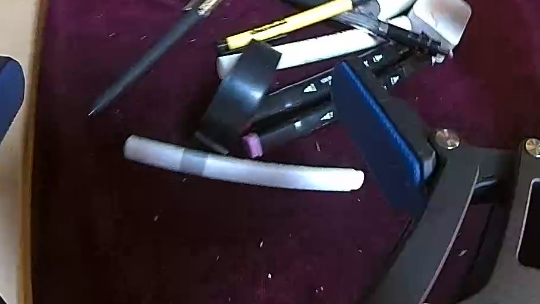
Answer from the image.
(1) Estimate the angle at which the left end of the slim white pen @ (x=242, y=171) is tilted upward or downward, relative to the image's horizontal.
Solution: 8° up
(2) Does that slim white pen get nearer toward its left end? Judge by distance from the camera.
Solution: yes
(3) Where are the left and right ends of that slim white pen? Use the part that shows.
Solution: (x=124, y=146) and (x=363, y=181)
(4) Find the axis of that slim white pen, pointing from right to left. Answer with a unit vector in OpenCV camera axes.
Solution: x=-0.97, y=-0.16, z=-0.20
